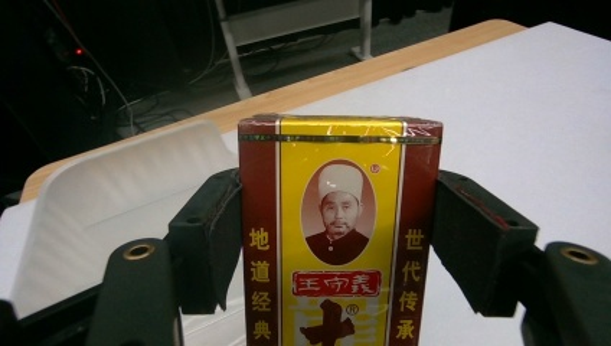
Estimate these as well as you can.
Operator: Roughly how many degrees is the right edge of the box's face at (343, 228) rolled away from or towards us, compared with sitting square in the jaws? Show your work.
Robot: Normal (right, down, forward): [0.00, 0.17, -0.99]
Line between the fingertips: [1.00, 0.00, 0.00]
Result: 0 degrees
